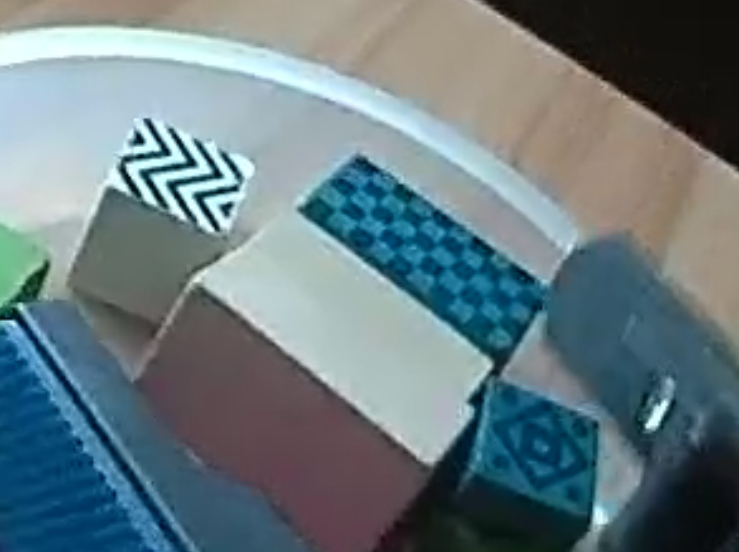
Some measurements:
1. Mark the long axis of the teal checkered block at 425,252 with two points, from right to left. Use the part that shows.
529,327 and 320,178
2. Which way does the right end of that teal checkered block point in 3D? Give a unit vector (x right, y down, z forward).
x=0.82, y=0.56, z=-0.14
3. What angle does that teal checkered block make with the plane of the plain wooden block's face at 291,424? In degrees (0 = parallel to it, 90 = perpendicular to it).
3°.
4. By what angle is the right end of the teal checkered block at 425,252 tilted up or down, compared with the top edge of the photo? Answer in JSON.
{"direction": "down", "degrees": 35}
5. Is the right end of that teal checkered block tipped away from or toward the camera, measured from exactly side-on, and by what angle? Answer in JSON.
{"direction": "toward", "degrees": 7}
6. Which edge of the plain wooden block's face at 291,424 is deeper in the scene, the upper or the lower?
The lower edge.
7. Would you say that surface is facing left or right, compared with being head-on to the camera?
Left.
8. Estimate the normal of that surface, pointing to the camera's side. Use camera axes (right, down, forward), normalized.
x=-0.31, y=0.31, z=-0.90
